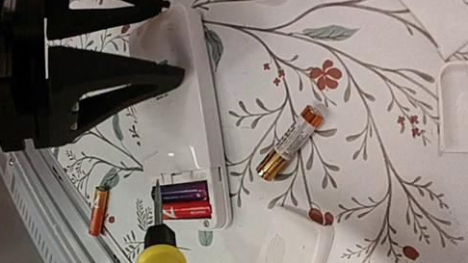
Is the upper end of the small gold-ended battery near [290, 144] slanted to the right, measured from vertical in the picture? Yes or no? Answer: Yes
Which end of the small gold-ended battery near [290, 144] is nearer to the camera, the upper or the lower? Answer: Upper
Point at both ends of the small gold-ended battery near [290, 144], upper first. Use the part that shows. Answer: [317, 110] and [262, 177]
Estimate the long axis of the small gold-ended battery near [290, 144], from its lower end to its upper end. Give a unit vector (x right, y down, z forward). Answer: [0.56, -0.76, -0.33]
